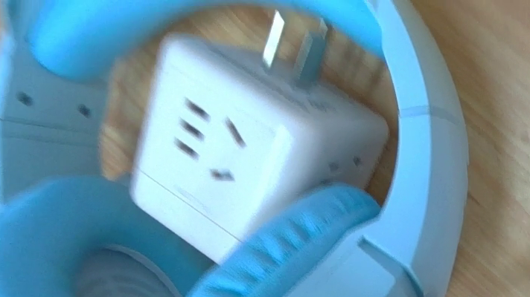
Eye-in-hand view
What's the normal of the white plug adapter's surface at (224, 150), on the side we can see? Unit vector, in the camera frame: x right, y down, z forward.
(-0.59, 0.02, -0.81)
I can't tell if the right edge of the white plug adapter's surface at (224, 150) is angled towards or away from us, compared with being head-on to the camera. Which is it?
towards us
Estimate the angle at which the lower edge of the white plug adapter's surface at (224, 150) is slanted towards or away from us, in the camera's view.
away from us by 3 degrees
